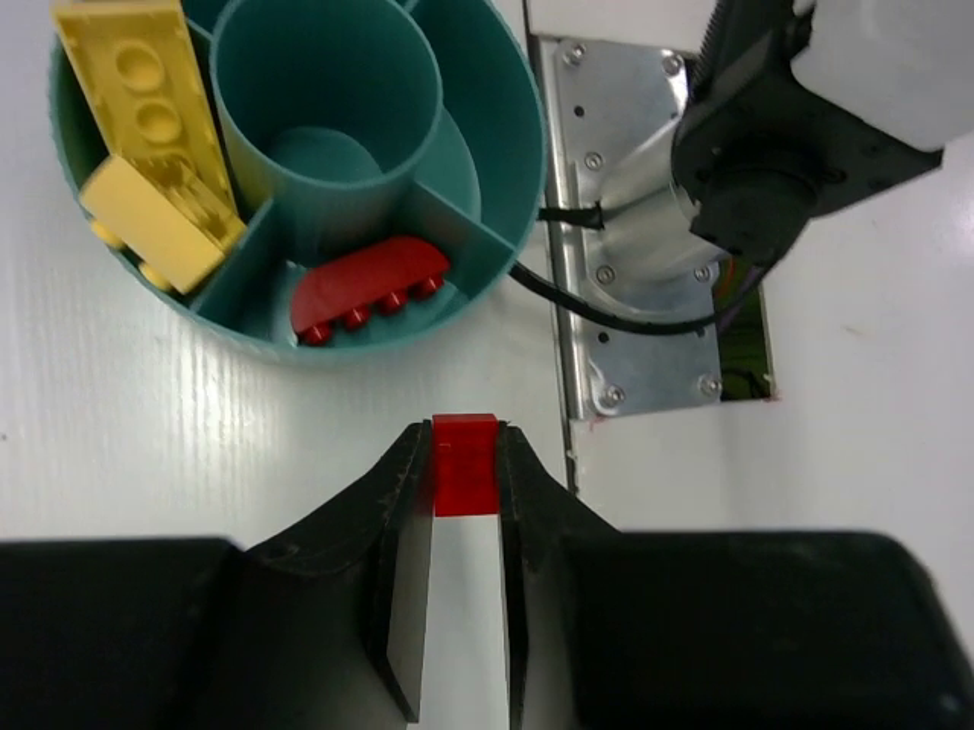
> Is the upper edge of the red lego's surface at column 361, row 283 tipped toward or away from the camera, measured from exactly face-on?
Away from the camera
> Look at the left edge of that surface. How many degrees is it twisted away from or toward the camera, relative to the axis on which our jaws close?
20° toward the camera
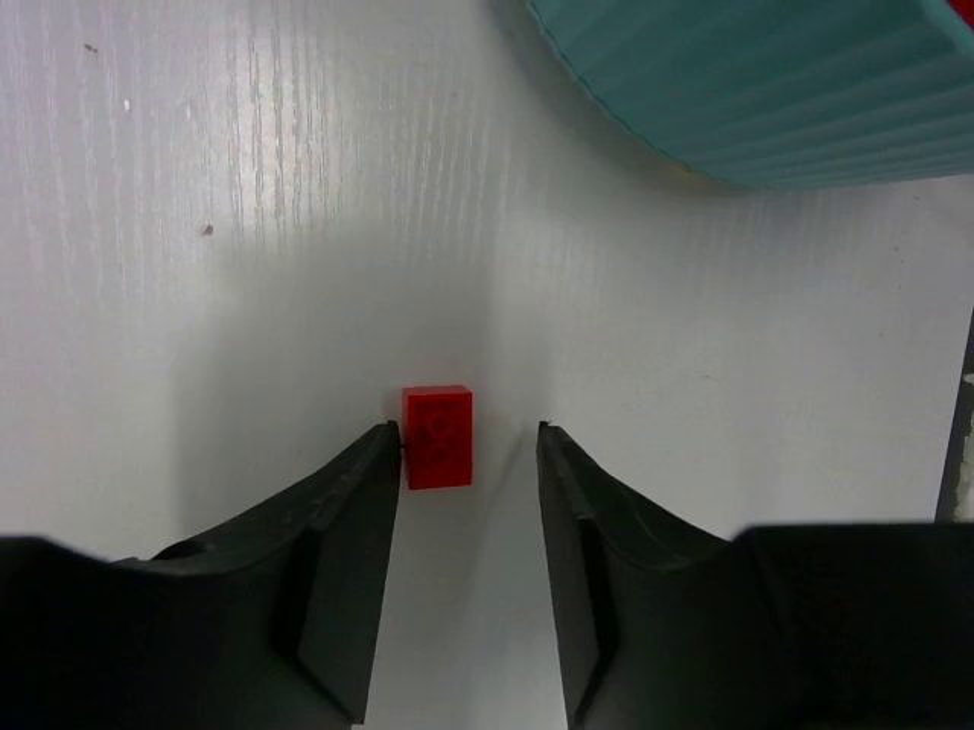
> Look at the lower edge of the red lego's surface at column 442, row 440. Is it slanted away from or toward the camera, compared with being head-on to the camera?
Away from the camera
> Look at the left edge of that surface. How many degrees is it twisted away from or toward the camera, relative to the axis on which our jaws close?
11° toward the camera
